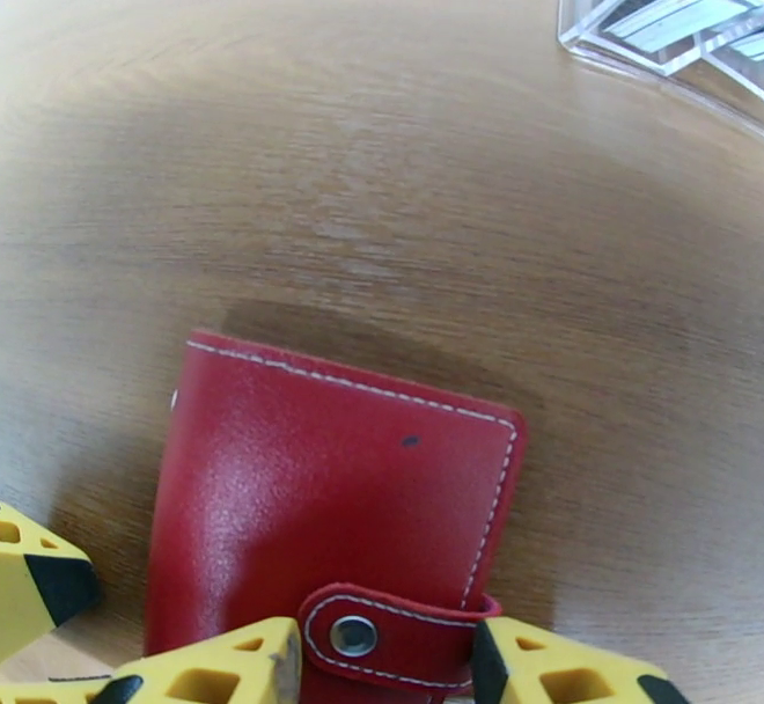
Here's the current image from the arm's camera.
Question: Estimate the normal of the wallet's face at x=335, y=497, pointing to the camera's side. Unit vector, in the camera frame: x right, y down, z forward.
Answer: (-0.07, -0.12, -0.99)

